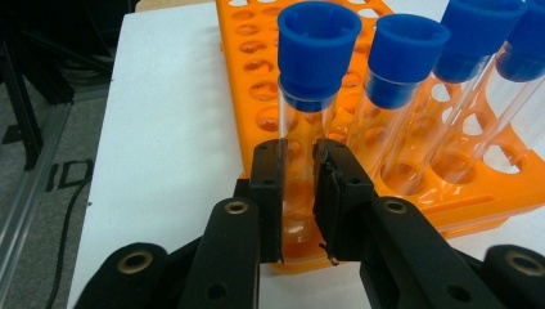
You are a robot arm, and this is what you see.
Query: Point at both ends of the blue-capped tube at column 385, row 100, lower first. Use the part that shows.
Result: column 357, row 173 and column 418, row 16
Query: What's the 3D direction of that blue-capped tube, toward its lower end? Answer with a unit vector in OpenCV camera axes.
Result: [0.06, 0.56, 0.83]
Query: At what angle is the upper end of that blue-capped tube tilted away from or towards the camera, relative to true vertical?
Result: 4° towards
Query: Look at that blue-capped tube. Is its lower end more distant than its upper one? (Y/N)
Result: Y
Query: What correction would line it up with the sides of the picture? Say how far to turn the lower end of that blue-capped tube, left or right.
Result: turn it 21° right
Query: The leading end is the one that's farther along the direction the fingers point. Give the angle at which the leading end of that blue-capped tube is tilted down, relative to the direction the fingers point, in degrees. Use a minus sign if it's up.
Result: 51
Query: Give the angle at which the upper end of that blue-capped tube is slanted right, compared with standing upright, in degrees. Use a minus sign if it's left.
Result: 1
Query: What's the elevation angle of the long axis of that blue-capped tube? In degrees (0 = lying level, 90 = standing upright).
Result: 86°
